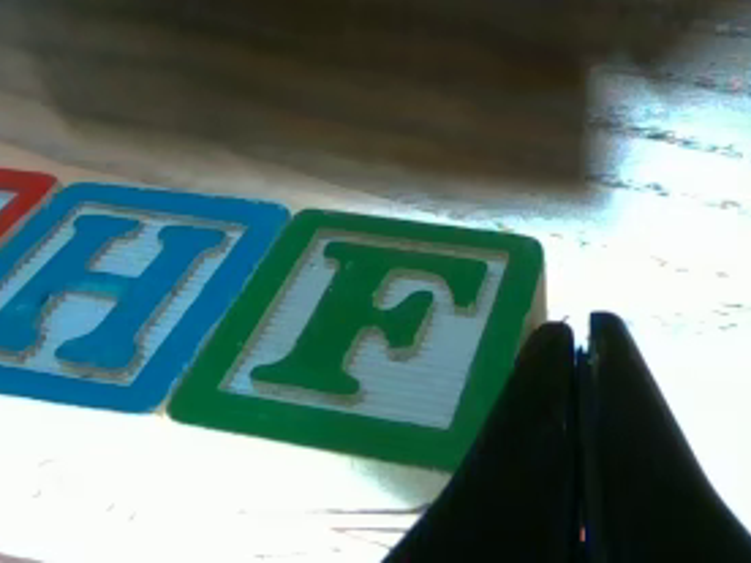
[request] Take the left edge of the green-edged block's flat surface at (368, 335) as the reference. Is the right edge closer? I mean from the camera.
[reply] Yep
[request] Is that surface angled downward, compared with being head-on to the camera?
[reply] Nope
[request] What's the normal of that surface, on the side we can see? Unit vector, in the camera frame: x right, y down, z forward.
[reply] x=-0.15, y=-0.67, z=-0.72
